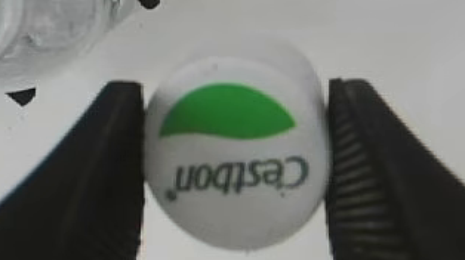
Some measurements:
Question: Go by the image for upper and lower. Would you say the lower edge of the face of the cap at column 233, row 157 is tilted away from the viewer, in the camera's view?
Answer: yes

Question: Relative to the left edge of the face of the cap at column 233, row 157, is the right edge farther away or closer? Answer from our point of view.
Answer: closer

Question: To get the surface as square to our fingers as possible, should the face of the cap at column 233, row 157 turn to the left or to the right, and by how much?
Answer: turn it 13 degrees right

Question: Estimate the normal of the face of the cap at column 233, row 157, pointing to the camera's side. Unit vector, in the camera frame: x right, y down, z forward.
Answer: [-0.21, 0.34, -0.92]

